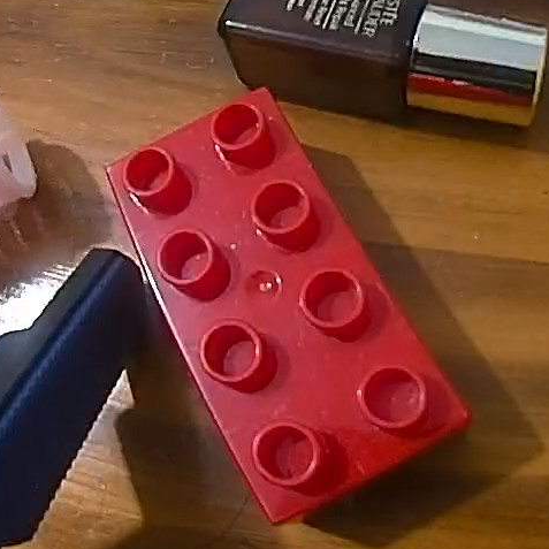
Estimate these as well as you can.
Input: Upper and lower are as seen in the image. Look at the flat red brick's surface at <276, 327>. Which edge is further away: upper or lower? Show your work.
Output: Normal (right, down, forward): (-0.20, -0.33, -0.92)
Result: the upper edge
